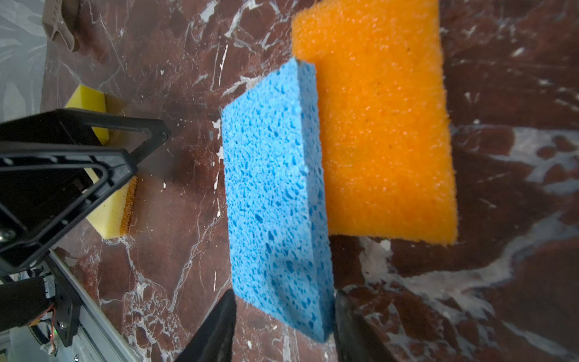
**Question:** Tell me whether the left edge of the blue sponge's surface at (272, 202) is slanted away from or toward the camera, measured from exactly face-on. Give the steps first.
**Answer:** Normal (right, down, forward): [-0.69, 0.03, -0.72]
Result: away from the camera

